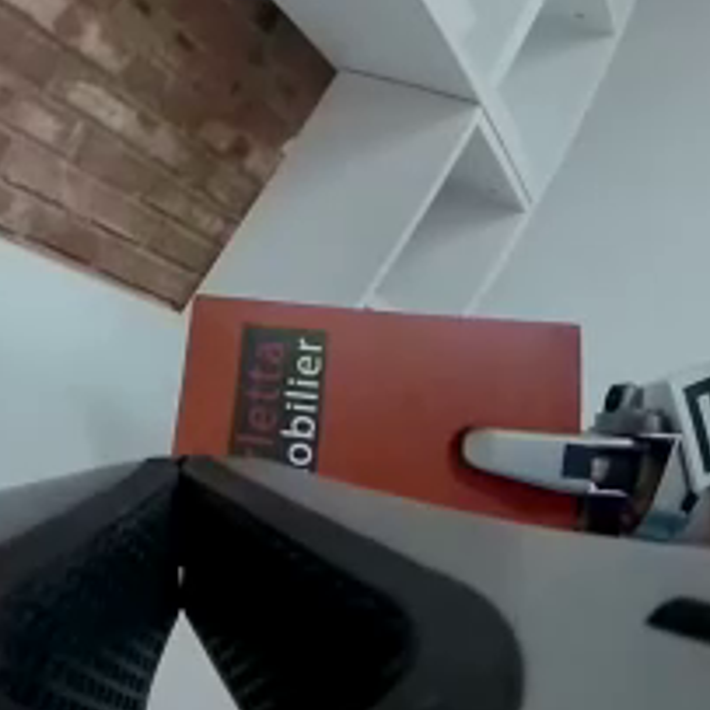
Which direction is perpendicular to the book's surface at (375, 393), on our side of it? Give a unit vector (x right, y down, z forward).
[0.14, -0.07, -0.99]
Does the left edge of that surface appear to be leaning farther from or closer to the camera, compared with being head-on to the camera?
Closer.
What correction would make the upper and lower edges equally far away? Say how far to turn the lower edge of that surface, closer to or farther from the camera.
0 deg.
